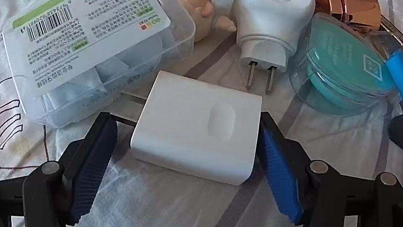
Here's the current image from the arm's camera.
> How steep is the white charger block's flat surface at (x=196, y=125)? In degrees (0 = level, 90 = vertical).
6°
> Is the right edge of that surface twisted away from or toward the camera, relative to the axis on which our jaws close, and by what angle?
away from the camera by 3°
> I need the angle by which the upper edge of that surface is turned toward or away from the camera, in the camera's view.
away from the camera by 21°
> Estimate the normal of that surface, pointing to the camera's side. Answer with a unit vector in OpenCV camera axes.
(0.13, -0.41, -0.90)
